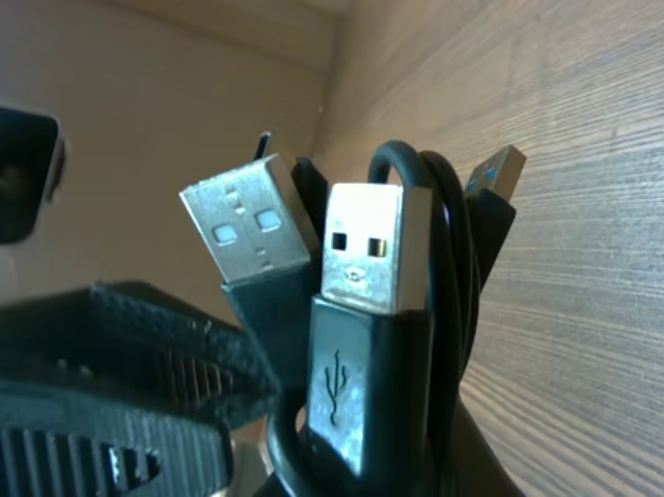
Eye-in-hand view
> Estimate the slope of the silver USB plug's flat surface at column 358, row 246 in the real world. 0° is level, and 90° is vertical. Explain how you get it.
Normal (right, down, forward): x=-0.68, y=-0.16, z=-0.72
Up: x=-0.95, y=-0.17, z=-0.26
Result: 31°.
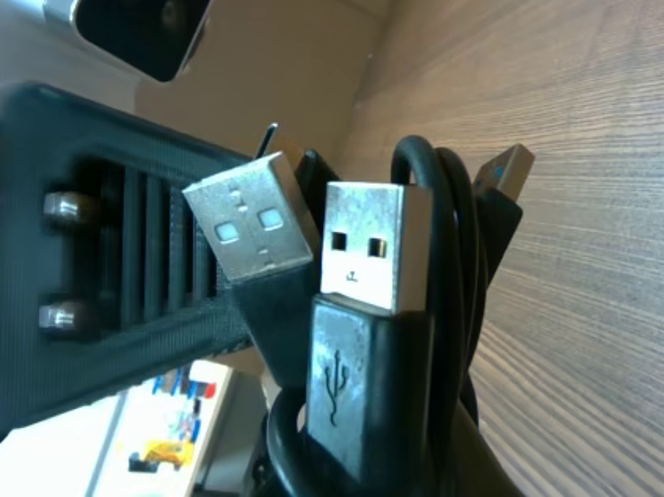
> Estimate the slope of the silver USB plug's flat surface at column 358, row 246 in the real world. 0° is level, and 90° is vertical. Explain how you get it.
Normal (right, down, forward): x=-0.78, y=-0.13, z=-0.62
Up: x=-0.92, y=-0.29, z=-0.27
Result: 24°.
